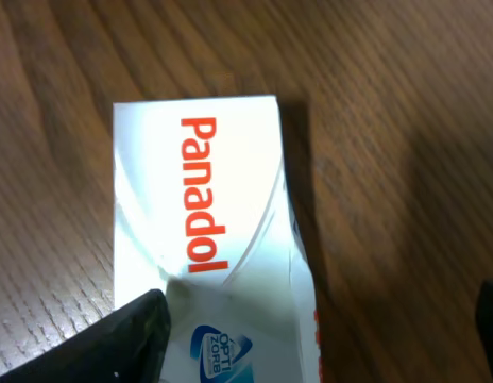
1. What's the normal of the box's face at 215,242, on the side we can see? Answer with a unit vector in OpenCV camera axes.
[-0.03, -0.14, -0.99]
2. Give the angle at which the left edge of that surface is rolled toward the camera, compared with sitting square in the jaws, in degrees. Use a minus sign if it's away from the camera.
9
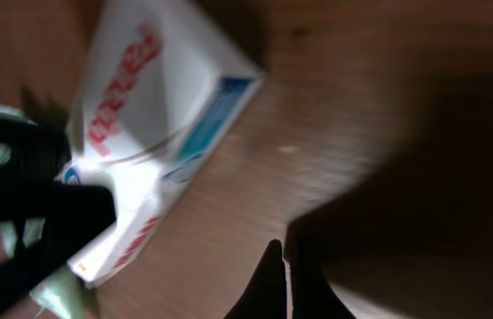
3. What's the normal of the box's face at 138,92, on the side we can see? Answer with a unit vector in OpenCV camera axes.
[-0.51, 0.19, -0.84]
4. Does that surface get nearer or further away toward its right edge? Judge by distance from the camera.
Nearer.
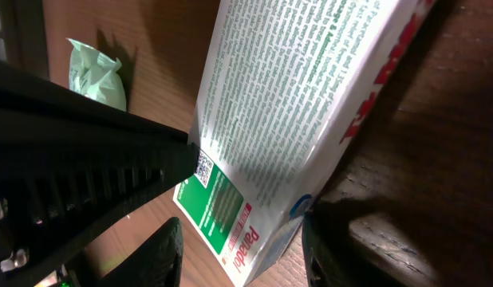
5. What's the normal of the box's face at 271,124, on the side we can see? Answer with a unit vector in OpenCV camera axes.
[-0.71, 0.17, -0.68]
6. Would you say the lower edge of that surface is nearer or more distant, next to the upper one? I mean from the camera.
More distant.
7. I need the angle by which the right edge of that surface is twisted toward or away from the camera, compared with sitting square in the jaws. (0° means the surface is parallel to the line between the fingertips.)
Toward the camera by 47°.
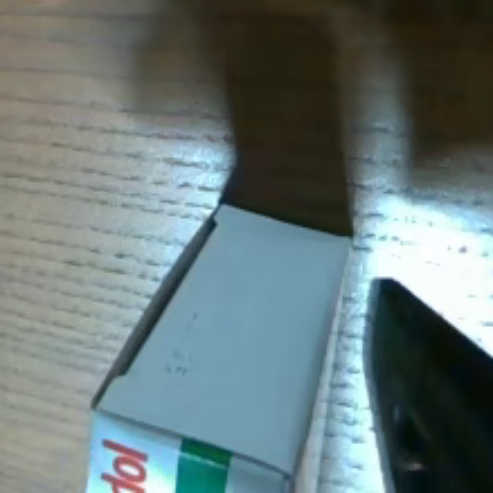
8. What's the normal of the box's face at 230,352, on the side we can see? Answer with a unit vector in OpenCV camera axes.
[0.16, -0.83, -0.53]
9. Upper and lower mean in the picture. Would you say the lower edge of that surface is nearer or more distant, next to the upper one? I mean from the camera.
Nearer.
